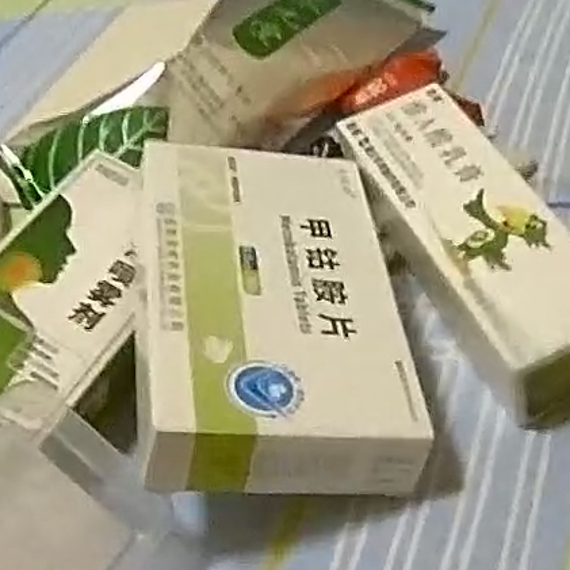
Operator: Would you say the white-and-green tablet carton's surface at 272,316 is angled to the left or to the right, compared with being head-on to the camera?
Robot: To the right
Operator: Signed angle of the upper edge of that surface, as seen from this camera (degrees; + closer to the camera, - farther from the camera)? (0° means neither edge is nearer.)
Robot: -47
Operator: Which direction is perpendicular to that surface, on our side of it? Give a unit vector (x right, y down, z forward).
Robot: [0.17, -0.74, -0.65]
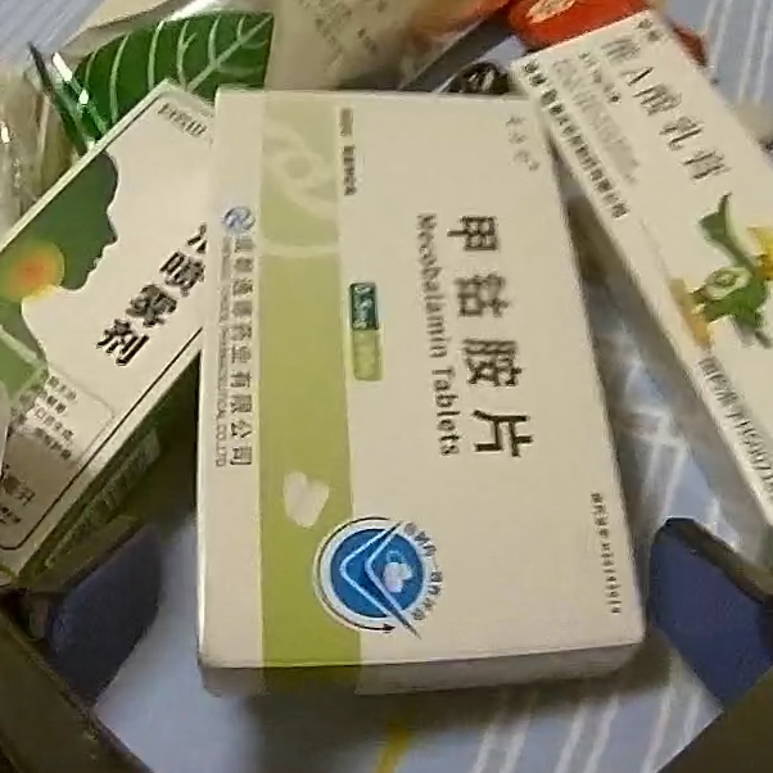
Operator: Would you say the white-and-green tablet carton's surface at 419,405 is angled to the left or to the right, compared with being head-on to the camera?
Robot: To the right
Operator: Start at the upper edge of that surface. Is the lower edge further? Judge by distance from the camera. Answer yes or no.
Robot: No
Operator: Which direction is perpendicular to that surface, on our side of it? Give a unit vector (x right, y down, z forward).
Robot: [0.16, -0.51, -0.85]
